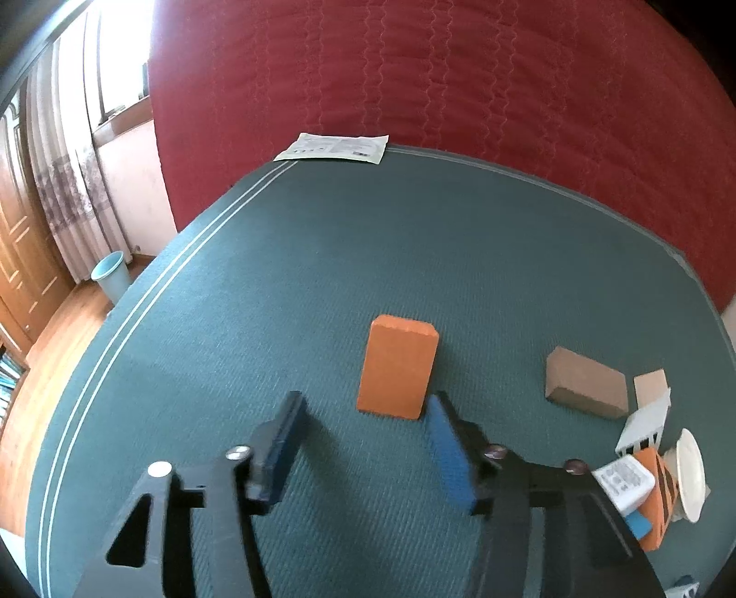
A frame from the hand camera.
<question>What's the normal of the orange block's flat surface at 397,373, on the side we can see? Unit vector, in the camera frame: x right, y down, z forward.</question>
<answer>[-0.13, 0.16, -0.98]</answer>
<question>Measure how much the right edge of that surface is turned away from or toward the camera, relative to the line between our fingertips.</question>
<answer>Toward by 8 degrees.</answer>
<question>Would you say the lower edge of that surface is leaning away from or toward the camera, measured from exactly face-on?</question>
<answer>Away.</answer>
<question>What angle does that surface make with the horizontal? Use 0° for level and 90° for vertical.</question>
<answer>53 degrees.</answer>
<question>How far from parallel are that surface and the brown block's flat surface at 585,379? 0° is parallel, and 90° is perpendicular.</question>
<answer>50 degrees.</answer>
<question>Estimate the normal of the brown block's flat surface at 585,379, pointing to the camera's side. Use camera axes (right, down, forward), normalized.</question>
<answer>[-0.01, -0.64, -0.77]</answer>
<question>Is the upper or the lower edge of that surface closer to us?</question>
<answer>Lower.</answer>
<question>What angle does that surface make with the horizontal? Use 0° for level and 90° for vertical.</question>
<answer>3 degrees.</answer>
